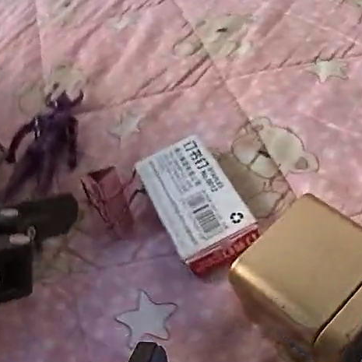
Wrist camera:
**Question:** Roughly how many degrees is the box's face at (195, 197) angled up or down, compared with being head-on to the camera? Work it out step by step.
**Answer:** Normal (right, down, forward): [-0.26, -0.61, -0.75]
Result: up by 37°

